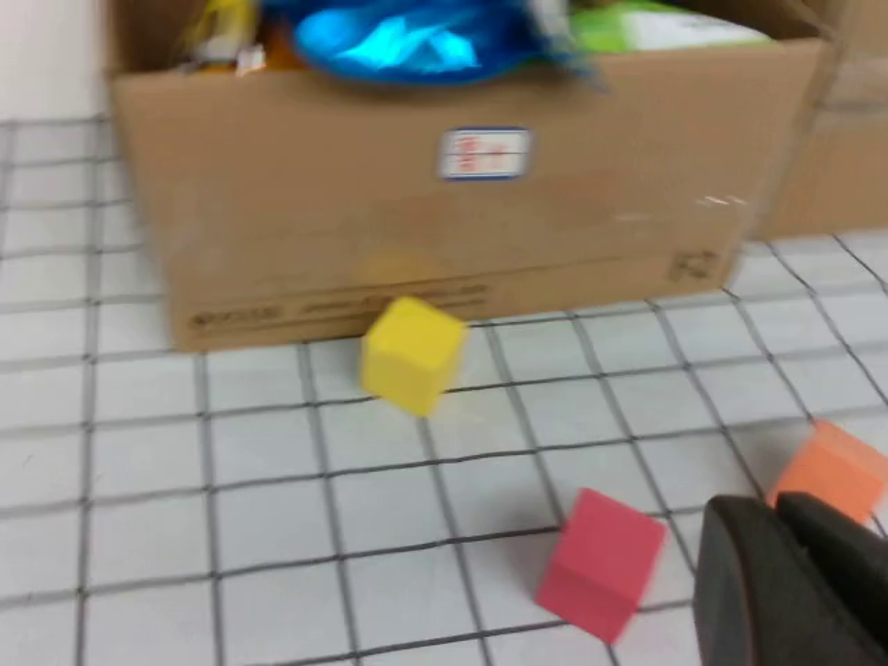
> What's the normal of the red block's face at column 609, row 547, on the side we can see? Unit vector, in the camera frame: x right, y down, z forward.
(0.09, -0.69, -0.72)
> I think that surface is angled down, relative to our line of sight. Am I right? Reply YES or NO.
NO
